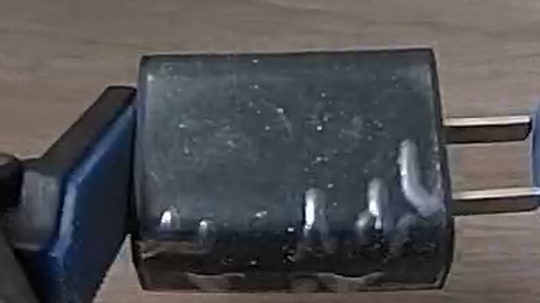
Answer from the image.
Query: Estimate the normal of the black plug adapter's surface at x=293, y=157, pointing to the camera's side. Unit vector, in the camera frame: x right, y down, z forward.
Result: (-0.02, -0.42, -0.91)
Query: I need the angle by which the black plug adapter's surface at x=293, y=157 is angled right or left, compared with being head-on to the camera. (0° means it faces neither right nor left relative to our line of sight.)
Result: 0°.
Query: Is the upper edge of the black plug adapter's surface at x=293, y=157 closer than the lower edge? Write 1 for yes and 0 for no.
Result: 0
